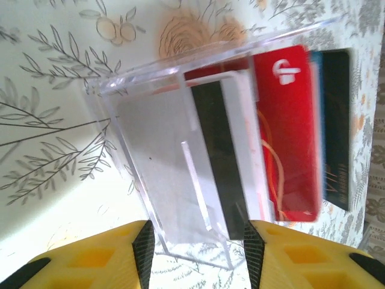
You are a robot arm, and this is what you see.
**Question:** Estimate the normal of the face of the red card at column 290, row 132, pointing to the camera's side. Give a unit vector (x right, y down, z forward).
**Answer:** (-0.25, 0.43, -0.87)

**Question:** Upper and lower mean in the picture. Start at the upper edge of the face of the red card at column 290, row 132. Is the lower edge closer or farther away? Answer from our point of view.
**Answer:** Farther away

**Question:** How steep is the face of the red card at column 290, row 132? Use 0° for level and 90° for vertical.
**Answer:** 58°

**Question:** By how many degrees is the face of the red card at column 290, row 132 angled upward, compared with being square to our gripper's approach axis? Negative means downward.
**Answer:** 0

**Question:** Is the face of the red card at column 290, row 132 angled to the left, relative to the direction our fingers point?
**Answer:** Yes

